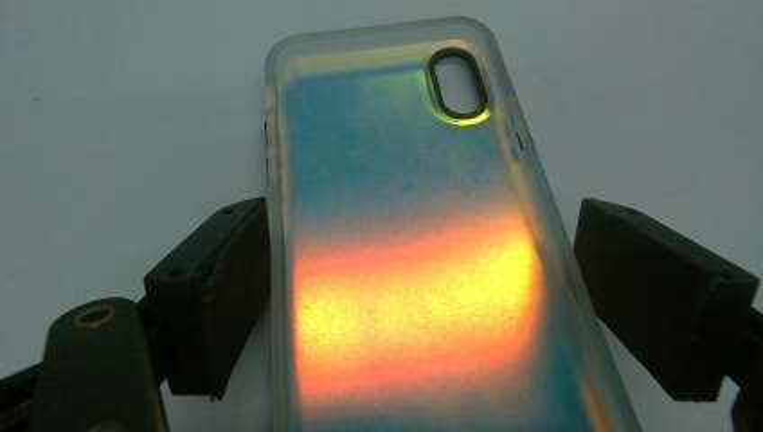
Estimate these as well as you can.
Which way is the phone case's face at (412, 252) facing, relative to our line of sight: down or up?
Up
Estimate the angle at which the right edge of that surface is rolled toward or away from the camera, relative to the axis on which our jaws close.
0°
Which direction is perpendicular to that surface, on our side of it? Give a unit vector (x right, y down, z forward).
(0.00, -0.43, -0.90)
